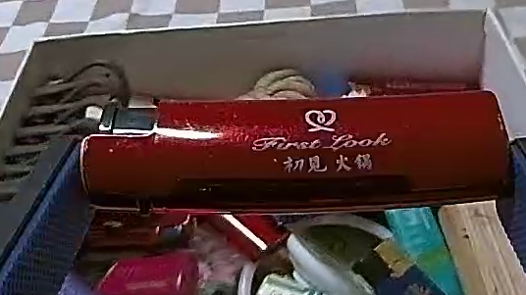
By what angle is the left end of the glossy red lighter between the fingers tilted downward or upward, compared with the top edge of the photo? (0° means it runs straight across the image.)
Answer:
Downward by 1 deg
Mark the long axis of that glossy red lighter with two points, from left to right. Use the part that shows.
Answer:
(80, 154) and (508, 146)
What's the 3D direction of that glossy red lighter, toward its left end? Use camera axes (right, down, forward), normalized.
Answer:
(-1.00, 0.01, 0.02)
